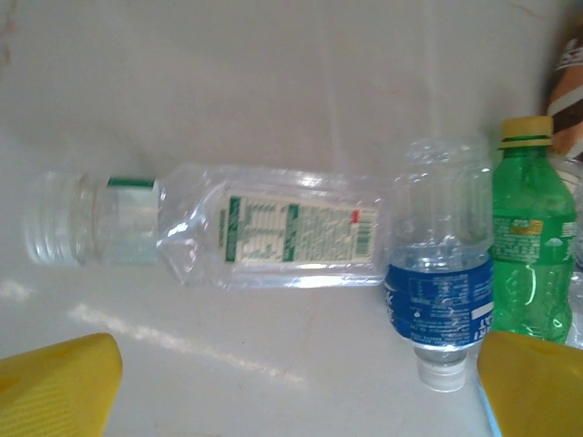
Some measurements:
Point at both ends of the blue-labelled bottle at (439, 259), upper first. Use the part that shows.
(442, 137) and (434, 389)
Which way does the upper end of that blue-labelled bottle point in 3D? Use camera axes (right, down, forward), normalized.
[-0.03, -0.99, -0.16]
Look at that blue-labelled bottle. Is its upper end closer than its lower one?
Yes.
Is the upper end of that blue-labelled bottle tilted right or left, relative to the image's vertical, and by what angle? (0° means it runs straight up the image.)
Right by 2°.
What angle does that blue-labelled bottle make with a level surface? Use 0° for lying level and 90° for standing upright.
0°.
